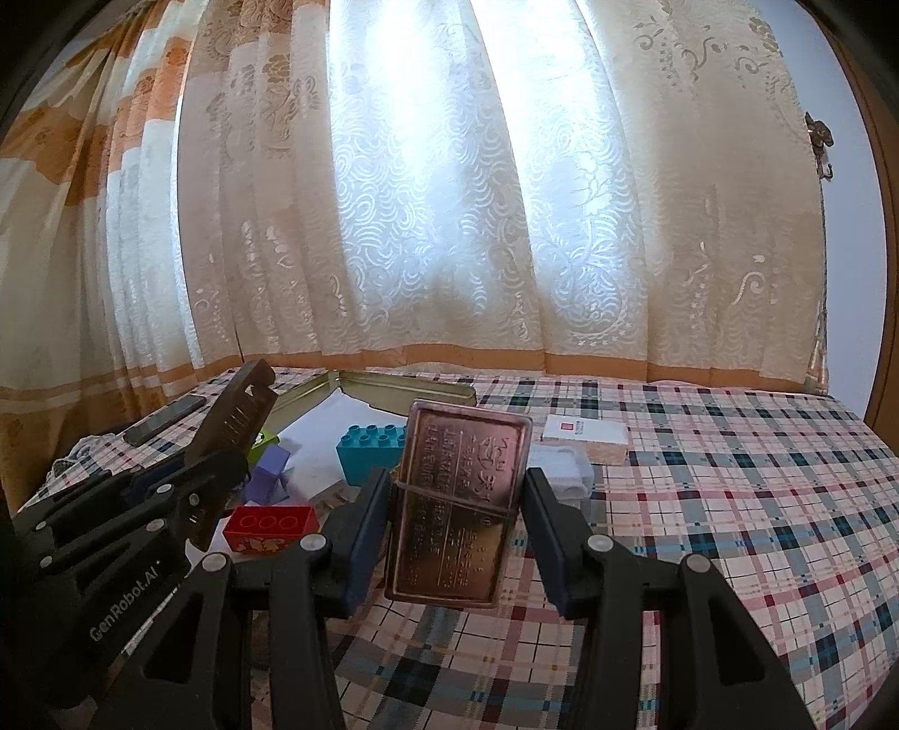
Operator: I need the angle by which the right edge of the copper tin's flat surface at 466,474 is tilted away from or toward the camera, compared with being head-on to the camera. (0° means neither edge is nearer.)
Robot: 5° away
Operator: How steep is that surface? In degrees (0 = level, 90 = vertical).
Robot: 59°
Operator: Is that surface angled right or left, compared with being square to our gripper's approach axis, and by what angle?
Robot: 3° right
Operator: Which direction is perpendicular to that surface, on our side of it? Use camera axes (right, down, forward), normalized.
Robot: x=0.04, y=-0.20, z=-0.98
